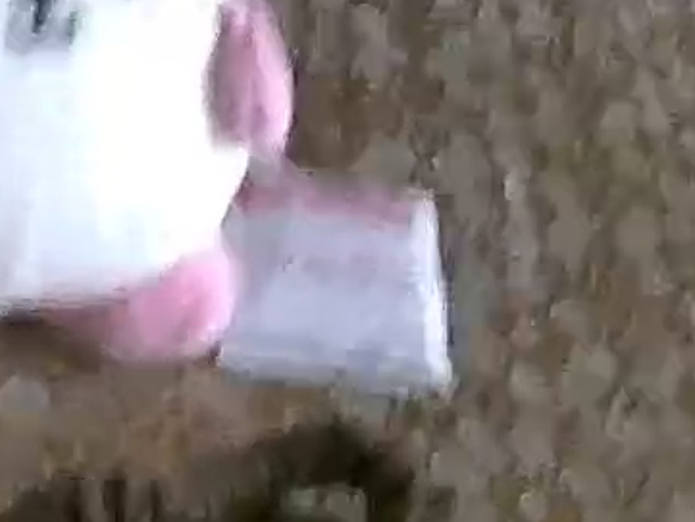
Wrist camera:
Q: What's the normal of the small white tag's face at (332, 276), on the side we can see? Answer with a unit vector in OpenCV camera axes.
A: x=0.34, y=-0.68, z=-0.64
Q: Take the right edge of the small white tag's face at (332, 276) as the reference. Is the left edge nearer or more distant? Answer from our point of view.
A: nearer
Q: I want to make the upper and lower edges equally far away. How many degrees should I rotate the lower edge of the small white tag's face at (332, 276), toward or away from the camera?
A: turn it 46° away from the camera
